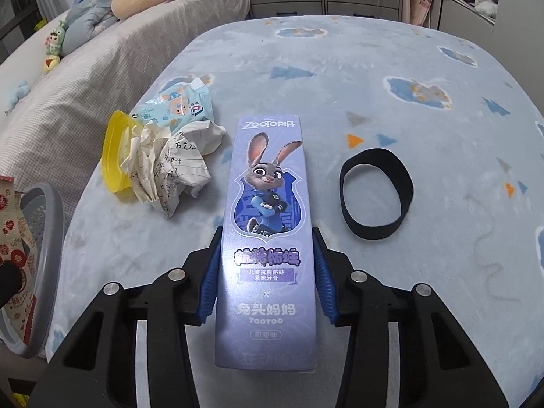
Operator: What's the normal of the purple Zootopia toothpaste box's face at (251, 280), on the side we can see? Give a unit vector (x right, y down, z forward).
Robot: [-0.03, -0.45, -0.89]
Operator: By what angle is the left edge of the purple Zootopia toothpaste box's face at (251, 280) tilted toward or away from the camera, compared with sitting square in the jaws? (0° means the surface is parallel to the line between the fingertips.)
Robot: Away by 3 degrees
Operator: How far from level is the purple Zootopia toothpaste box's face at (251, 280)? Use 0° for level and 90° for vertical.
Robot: 6 degrees
